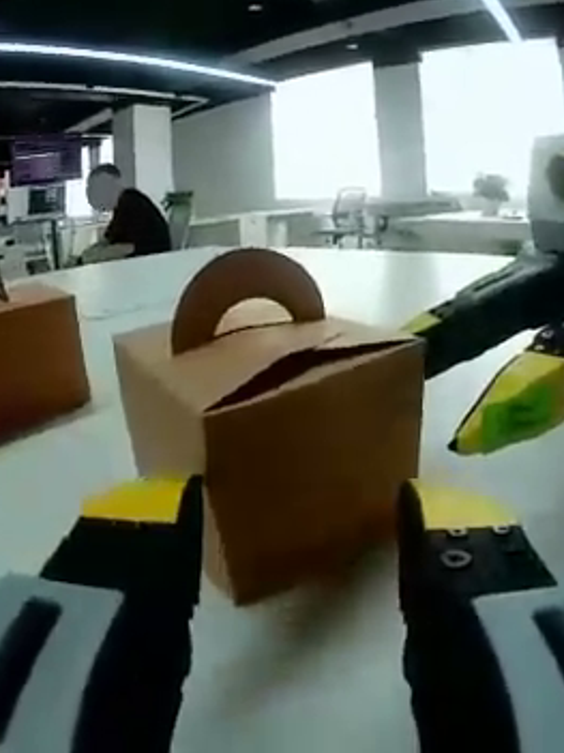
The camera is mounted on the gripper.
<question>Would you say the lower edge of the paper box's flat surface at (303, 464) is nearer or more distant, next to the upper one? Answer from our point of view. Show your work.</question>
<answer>Normal (right, down, forward): (0.53, 0.29, -0.80)
Result: more distant</answer>
